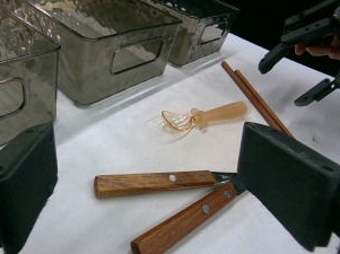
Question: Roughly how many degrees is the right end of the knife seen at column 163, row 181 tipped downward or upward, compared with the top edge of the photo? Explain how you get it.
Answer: Ends: right column 235, row 175; left column 94, row 187
Result: Upward by 5°

